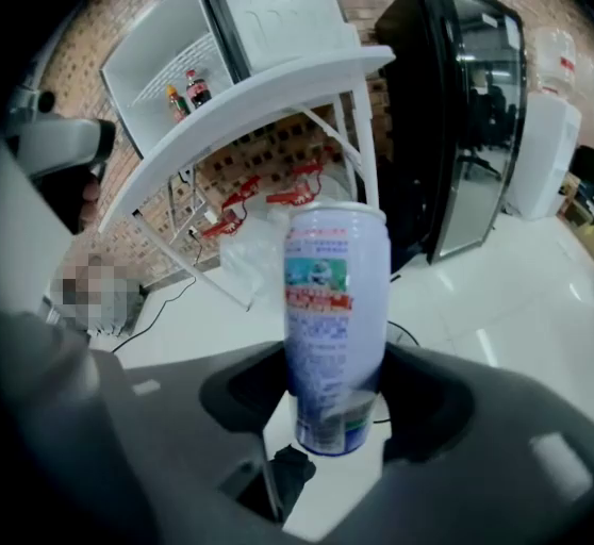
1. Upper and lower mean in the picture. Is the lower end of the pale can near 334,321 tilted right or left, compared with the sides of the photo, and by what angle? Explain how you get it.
Ends: lower 339,455; upper 330,202
Result: right by 2 degrees
